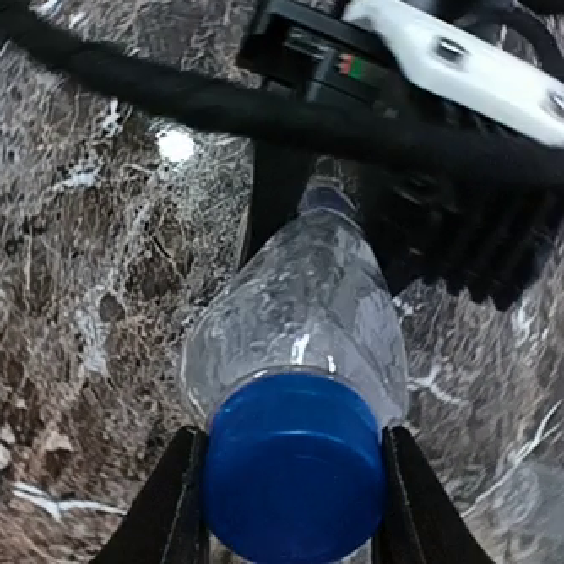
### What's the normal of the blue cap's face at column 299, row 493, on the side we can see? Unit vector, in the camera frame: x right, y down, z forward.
x=-0.02, y=0.18, z=-0.98

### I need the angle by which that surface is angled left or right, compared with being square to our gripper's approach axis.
0 degrees.

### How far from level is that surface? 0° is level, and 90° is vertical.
32 degrees.

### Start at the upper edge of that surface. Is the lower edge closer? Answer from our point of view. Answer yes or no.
No.

